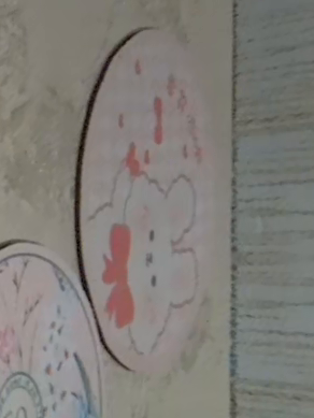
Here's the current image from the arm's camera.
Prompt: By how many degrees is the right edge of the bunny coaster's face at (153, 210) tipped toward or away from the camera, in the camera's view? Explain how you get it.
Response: Normal (right, down, forward): (0.95, -0.02, -0.30)
Result: 72 deg away from the camera.

